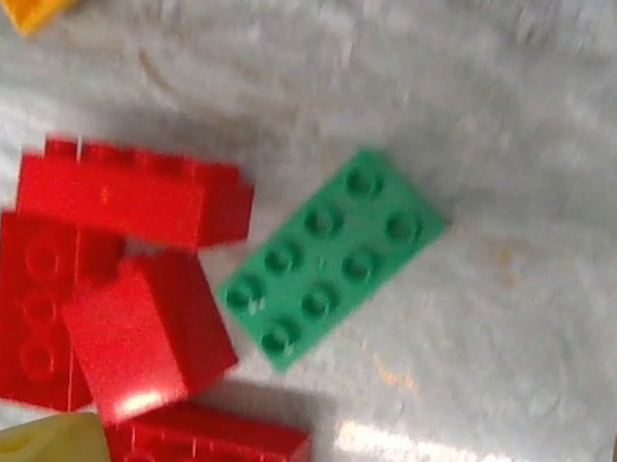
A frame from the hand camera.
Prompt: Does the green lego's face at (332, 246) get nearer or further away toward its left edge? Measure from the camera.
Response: Further away

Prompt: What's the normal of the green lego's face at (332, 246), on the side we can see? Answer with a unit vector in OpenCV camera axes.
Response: (-0.30, 0.07, -0.95)

